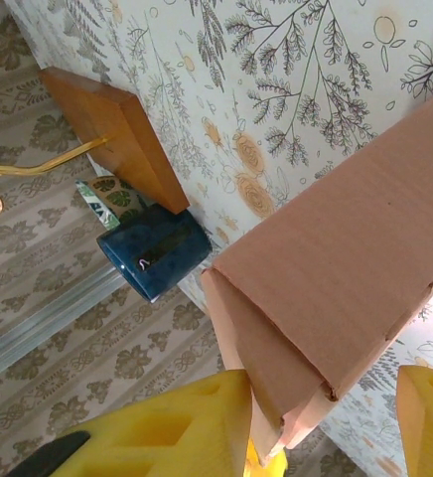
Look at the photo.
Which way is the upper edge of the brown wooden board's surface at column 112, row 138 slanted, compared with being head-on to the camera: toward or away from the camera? toward
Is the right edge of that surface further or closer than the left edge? closer
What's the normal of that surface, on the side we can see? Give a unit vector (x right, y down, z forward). x=-0.76, y=0.58, z=-0.29
